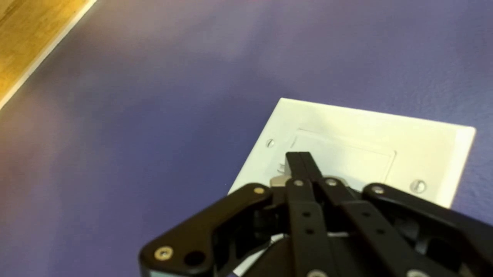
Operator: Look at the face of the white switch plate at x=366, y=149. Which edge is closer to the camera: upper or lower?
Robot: Lower.
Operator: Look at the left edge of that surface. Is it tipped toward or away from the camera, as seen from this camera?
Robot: Away.
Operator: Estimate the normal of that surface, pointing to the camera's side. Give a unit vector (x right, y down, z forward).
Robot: x=-0.53, y=-0.48, z=-0.69
